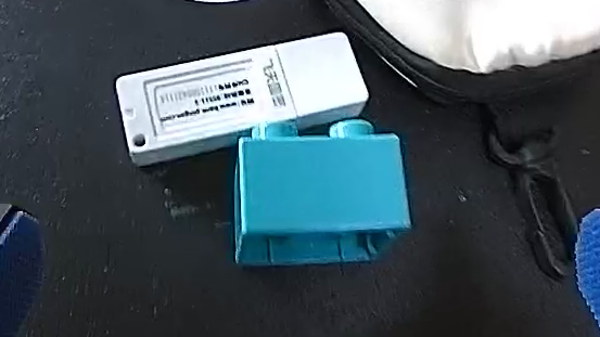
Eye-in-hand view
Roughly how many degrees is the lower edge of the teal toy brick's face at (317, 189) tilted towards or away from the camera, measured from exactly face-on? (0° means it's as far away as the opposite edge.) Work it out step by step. Normal (right, down, forward): x=0.11, y=-0.32, z=-0.94
Result: 17 degrees towards the camera
